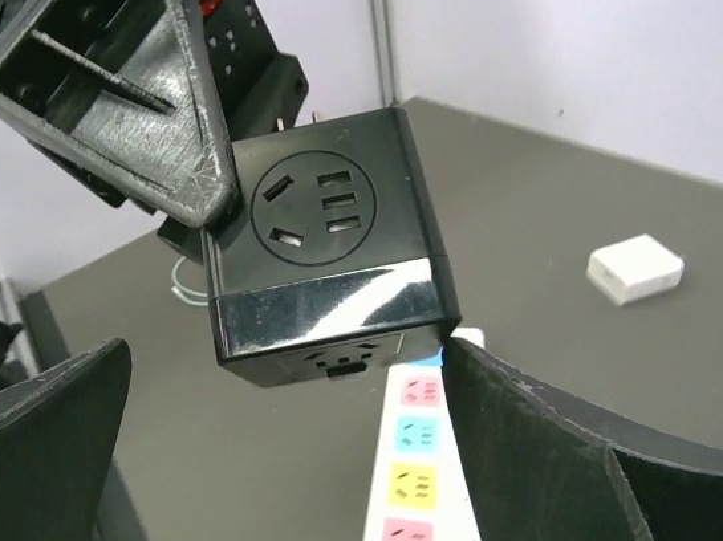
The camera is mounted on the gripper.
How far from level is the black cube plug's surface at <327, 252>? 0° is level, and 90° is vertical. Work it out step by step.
Normal (right, down, forward): x=-0.01, y=-0.29, z=-0.96
Up: x=-0.13, y=-0.76, z=-0.63
Result: 34°
